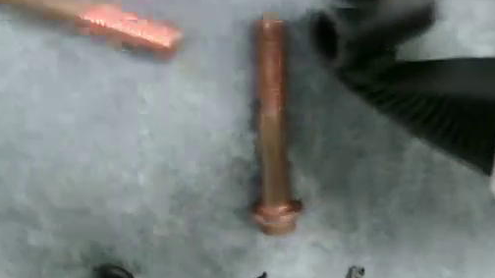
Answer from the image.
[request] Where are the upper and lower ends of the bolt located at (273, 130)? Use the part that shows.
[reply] (268, 13) and (278, 234)
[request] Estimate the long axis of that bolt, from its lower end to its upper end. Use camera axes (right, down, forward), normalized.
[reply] [-0.06, -0.96, -0.28]
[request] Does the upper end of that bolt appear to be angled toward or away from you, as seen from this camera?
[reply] toward
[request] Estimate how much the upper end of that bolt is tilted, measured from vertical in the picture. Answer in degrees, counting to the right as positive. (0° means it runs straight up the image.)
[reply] -2
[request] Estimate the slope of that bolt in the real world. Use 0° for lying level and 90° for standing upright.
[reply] 2°
